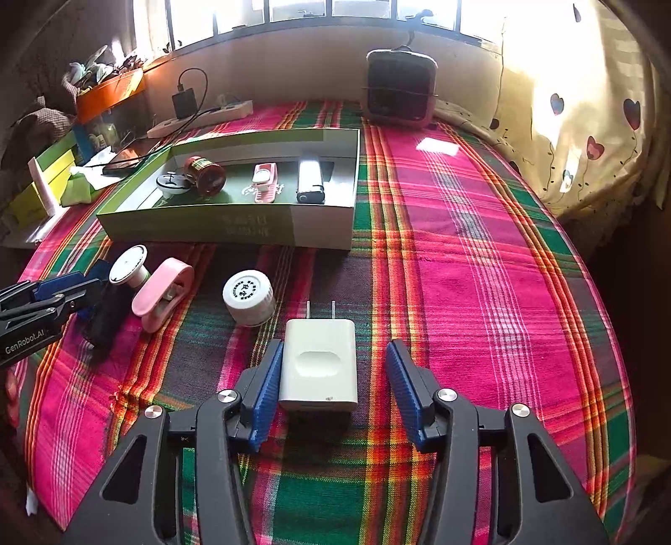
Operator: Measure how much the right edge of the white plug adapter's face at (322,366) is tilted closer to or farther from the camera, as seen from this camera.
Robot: Closer by 4 degrees
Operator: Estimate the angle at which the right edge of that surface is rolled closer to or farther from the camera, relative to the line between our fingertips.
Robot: Closer by 1 degree
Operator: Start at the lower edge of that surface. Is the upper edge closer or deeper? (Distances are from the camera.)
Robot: Deeper
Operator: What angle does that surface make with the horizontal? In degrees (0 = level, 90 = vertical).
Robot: 1 degree
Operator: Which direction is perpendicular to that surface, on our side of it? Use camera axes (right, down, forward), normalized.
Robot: (-0.02, -0.66, -0.75)
